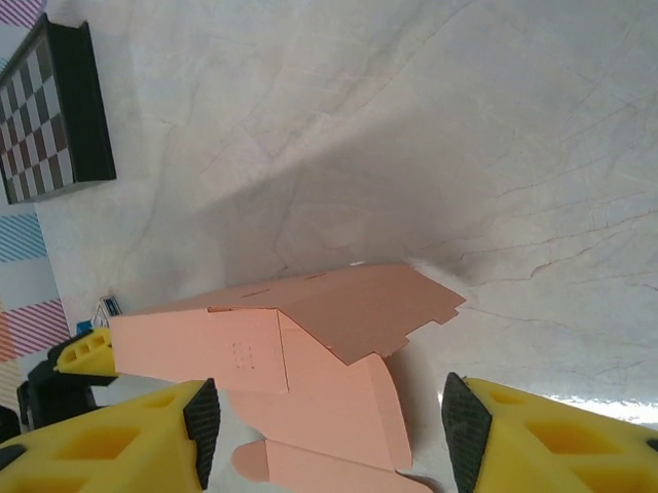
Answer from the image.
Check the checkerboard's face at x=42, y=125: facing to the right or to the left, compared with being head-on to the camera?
left
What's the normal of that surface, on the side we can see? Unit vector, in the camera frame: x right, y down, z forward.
(-0.65, 0.18, -0.74)
